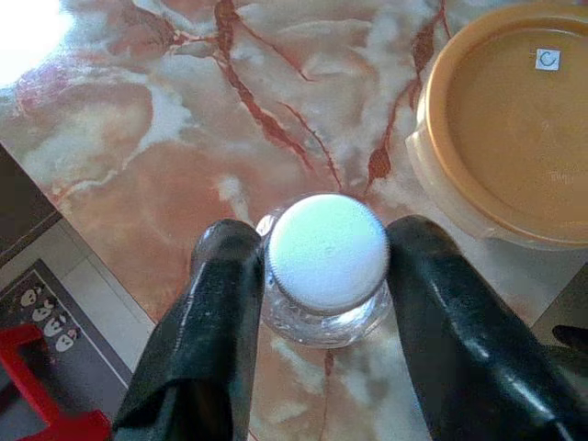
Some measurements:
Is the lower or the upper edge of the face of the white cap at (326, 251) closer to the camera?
Lower.
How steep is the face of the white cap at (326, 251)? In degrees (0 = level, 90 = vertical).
7 deg.
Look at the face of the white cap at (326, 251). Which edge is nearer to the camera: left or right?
Left.
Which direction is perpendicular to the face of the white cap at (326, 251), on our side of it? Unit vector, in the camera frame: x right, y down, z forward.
x=0.07, y=-0.32, z=-0.95
